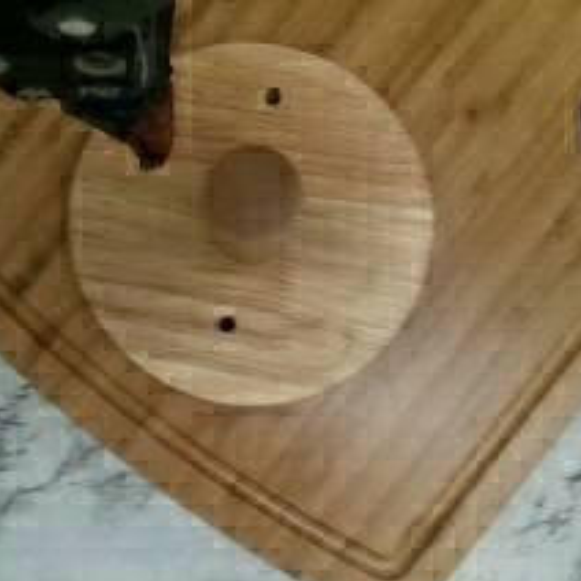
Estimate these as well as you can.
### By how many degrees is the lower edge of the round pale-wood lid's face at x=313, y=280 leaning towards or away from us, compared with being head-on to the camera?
4 degrees towards

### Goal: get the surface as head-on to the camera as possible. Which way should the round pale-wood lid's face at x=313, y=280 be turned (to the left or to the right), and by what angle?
turn it 6 degrees left

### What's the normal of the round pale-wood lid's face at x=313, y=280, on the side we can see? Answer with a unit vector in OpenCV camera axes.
x=0.08, y=-0.06, z=-1.00

